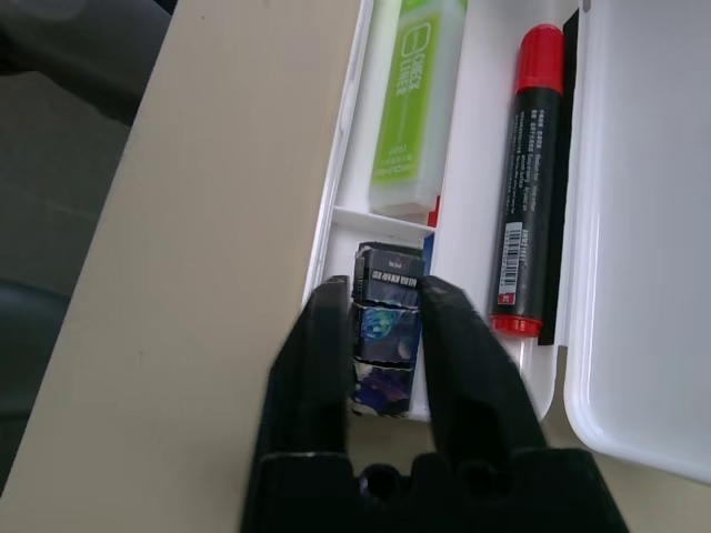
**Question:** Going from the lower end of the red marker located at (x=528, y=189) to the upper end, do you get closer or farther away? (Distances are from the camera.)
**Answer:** farther away

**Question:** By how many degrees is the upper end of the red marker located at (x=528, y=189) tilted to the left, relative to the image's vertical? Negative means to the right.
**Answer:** -5

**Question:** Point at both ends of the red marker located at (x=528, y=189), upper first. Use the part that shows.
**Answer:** (x=542, y=24) and (x=515, y=336)

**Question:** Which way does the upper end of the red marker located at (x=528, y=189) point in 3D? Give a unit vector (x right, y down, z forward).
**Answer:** (0.17, -0.96, 0.21)

